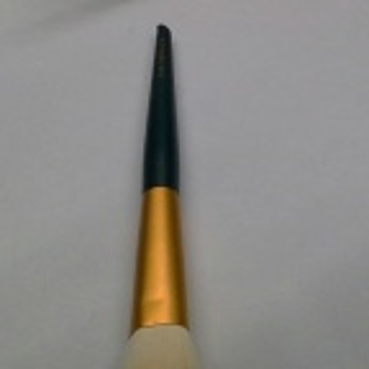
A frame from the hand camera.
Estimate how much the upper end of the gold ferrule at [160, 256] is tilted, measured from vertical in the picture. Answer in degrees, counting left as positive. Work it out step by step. Ends: upper [160, 188]; lower [160, 328]
Result: 0
